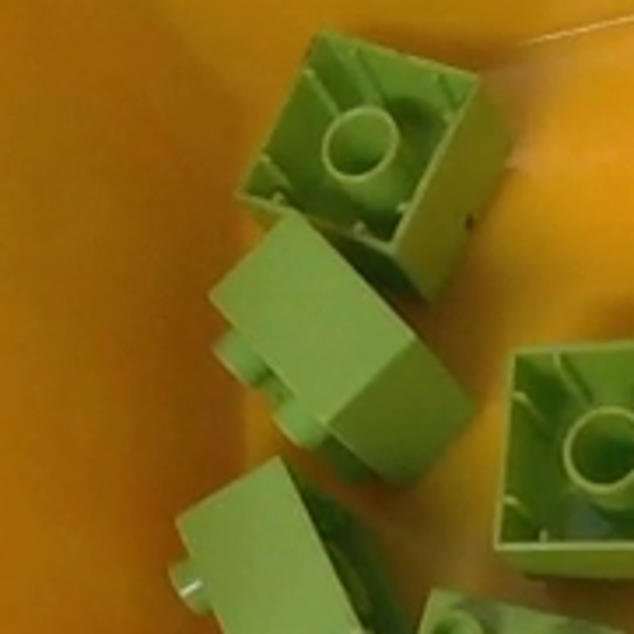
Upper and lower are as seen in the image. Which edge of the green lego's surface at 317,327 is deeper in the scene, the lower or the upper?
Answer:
The upper edge
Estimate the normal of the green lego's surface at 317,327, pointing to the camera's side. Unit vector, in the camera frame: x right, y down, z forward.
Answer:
x=-0.41, y=-0.41, z=-0.82
